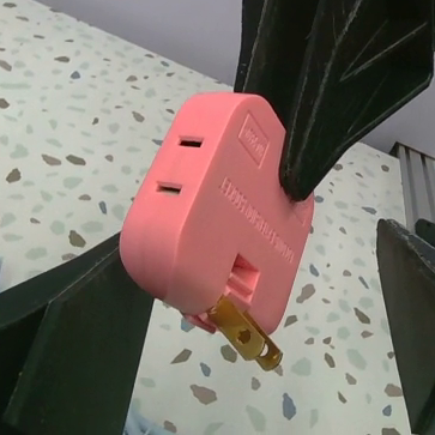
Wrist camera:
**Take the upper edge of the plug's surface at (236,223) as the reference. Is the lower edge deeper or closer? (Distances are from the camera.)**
Deeper.

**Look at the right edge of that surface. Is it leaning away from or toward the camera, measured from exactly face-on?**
Away from the camera.

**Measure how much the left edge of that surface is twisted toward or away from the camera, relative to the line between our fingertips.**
Toward the camera by 62 degrees.

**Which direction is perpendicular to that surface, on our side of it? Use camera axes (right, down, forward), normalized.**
(0.81, 0.13, -0.58)

